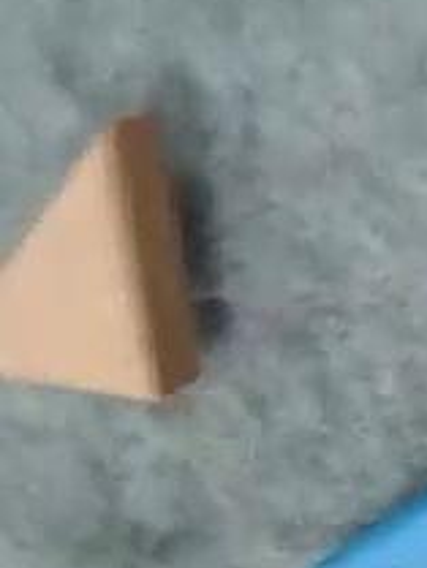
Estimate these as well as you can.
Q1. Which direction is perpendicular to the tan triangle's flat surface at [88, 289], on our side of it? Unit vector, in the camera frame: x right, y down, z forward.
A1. x=-0.64, y=0.32, z=-0.70

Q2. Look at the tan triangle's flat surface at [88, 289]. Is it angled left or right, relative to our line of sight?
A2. left

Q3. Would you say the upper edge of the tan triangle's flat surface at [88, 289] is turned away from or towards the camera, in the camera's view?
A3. towards

